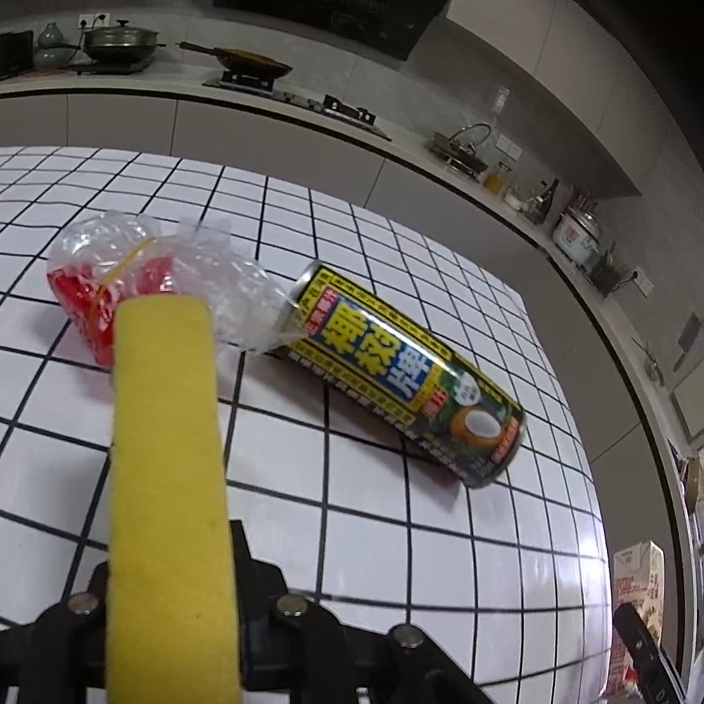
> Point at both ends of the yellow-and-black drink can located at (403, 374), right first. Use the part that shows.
(508, 464) and (287, 297)
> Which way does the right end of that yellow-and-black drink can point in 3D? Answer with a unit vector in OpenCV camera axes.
x=0.84, y=0.55, z=0.05
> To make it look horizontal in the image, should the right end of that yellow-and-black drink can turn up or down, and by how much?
turn it up by 37 degrees
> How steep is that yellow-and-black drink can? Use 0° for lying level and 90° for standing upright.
1 degree
